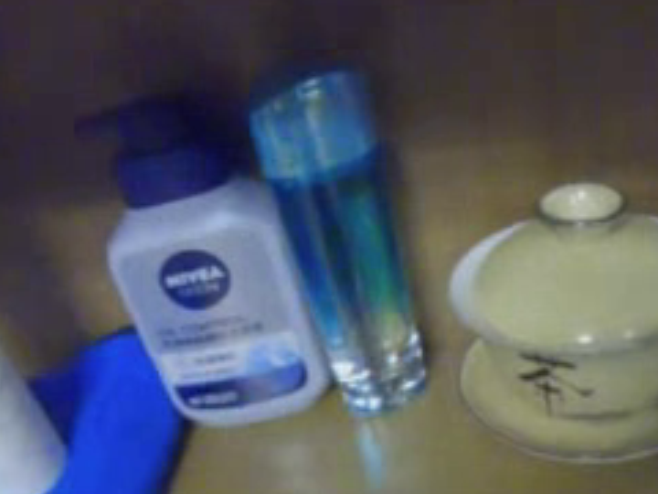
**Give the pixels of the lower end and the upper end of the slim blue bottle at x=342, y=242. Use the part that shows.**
x=393, y=409 and x=297, y=77

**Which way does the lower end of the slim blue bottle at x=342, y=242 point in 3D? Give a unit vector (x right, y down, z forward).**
(0.23, 0.84, 0.49)

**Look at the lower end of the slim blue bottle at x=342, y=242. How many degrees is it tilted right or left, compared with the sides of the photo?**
16° right

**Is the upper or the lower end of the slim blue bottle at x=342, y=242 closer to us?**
the upper end

